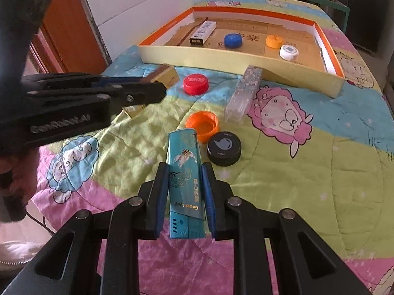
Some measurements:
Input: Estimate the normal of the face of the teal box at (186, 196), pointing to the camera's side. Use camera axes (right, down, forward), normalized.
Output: [-0.13, -0.43, -0.89]
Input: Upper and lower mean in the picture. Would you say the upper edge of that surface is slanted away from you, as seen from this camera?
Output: Yes
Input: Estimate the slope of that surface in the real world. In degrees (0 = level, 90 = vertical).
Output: 6°
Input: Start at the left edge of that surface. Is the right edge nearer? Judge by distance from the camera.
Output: Yes
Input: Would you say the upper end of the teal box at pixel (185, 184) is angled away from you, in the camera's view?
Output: Yes
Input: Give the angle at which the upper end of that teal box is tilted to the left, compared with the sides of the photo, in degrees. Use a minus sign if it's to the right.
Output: 2
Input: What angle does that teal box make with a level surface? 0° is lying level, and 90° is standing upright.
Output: 5°
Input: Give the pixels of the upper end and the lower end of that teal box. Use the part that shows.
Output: (182, 128) and (187, 238)
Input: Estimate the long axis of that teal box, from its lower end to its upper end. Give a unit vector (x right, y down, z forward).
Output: [-0.07, -0.89, 0.45]
